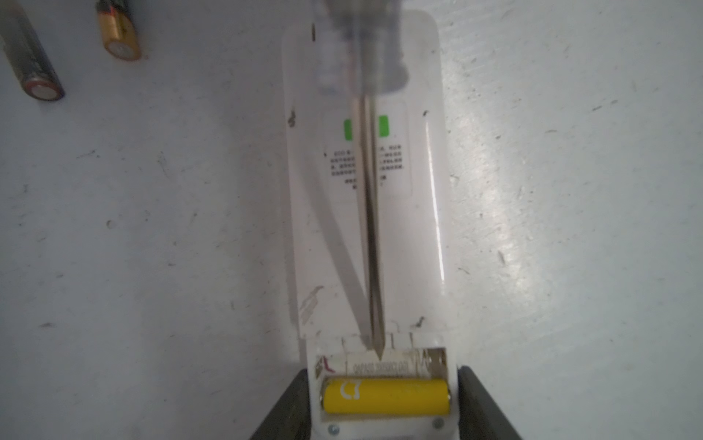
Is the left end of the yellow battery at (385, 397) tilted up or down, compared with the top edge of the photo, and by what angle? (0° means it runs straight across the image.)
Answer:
1 degree up.
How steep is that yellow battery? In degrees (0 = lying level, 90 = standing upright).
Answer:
1 degree.
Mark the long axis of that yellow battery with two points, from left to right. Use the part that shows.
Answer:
(322, 396) and (450, 398)
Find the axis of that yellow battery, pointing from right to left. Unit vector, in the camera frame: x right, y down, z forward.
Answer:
(-0.99, 0.01, 0.12)
